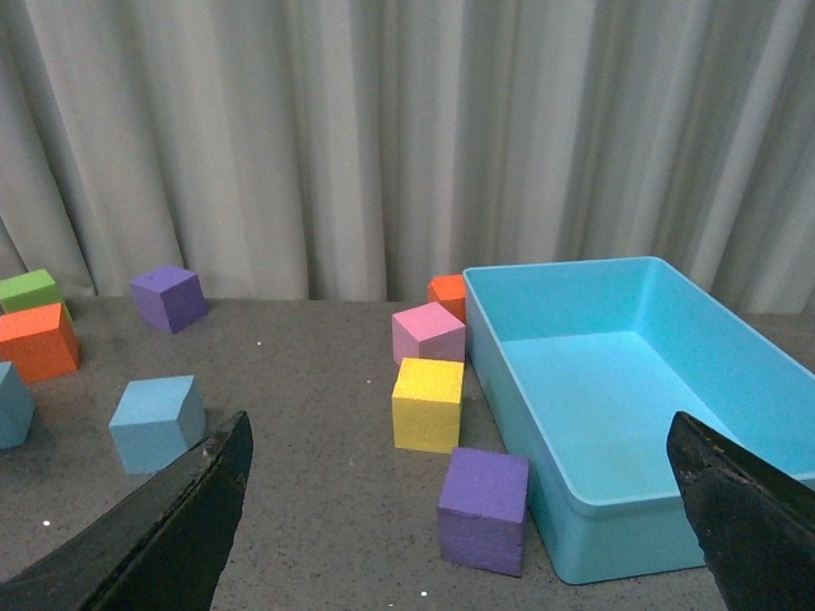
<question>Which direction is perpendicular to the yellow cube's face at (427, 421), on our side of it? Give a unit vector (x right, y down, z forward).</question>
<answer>(-0.16, 0.51, -0.84)</answer>
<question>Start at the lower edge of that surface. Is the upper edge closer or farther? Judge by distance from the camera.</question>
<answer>Closer.</answer>
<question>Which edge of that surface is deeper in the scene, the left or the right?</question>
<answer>The left edge.</answer>
